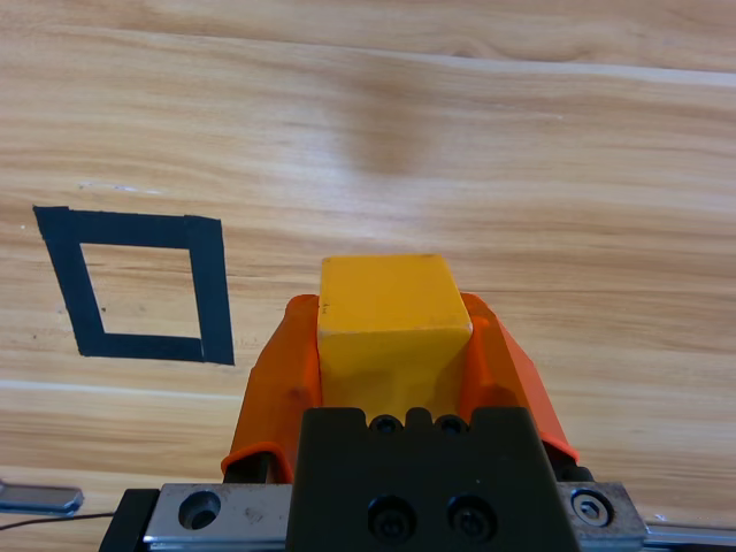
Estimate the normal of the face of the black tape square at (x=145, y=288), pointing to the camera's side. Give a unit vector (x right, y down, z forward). x=-0.02, y=0.49, z=-0.87
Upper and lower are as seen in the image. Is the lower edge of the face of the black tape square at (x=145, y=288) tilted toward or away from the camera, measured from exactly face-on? Away
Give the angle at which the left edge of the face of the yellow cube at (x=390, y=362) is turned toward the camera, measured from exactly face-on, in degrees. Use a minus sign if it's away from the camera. 5
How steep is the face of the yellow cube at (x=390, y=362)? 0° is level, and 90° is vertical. 3 degrees
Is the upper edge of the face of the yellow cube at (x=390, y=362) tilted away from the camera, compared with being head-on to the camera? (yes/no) No
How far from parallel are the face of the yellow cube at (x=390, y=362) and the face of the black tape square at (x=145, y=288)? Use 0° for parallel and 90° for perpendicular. 3 degrees
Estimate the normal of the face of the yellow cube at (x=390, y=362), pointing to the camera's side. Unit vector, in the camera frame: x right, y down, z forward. x=0.03, y=0.50, z=-0.86
